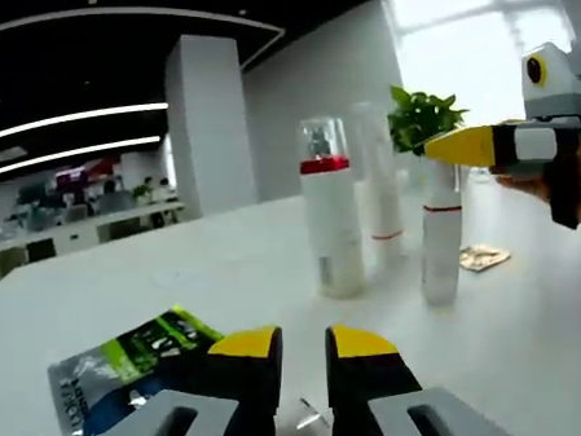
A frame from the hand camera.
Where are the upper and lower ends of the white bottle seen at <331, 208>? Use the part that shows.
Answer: <316, 118> and <343, 298>
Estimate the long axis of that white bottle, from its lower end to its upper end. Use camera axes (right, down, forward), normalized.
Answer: (-0.16, -0.98, -0.11)
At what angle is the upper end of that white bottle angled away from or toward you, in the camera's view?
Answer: 6° toward.
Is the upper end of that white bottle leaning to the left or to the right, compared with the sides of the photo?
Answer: Left.
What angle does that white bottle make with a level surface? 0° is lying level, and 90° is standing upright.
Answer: 87°.
